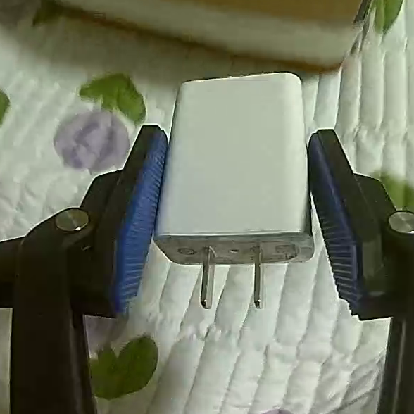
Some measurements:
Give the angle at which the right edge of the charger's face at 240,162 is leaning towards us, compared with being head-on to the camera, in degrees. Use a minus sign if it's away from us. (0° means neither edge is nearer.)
7
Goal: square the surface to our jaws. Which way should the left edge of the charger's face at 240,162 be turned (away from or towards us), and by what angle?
turn it 6 deg towards us
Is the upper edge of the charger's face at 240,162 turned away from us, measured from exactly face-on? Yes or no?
yes
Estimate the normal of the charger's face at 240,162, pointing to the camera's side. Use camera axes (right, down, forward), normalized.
(-0.16, -0.45, -0.88)
